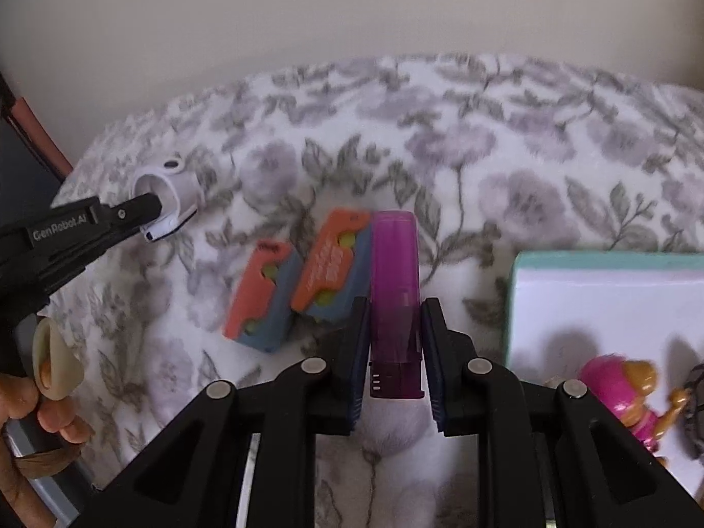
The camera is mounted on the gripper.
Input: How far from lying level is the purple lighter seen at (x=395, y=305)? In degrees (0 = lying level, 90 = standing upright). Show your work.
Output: Ends: lower (x=398, y=398); upper (x=393, y=210)
Axis, upper to lower (right, down, forward): (-0.03, 0.95, -0.30)
Up: (-0.29, -0.43, -0.86)
Result: 8°
